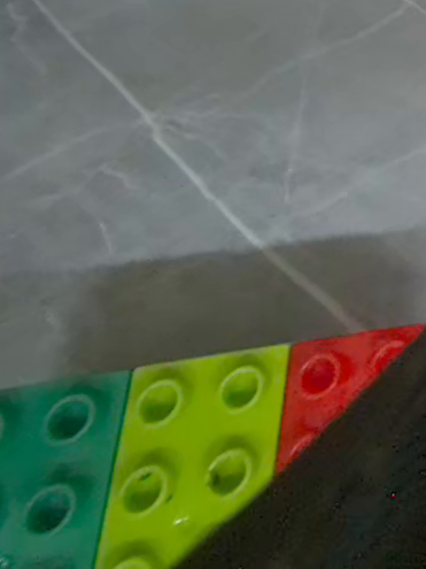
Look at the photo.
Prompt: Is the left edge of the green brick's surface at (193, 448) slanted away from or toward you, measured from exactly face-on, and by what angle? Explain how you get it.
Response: Normal (right, down, forward): (-0.29, -0.15, -0.95)
Result: 17° away

